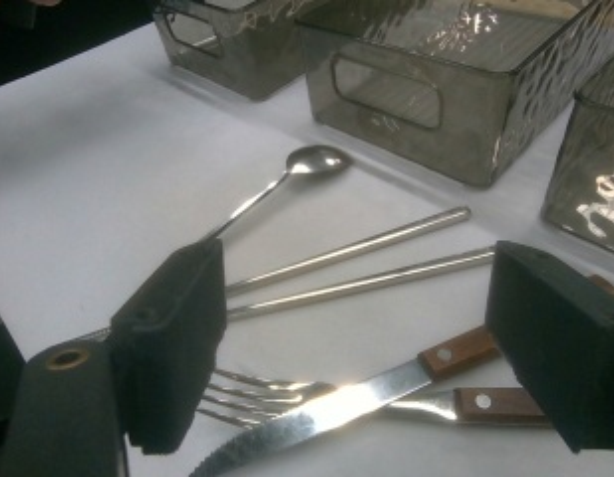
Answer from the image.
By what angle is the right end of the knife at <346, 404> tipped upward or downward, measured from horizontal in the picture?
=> up by 23 degrees
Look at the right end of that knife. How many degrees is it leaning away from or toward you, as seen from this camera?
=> away by 4 degrees
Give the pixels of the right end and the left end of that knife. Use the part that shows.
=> <493, 340> and <190, 471>
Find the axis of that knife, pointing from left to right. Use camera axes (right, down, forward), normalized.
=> [0.93, -0.35, 0.12]
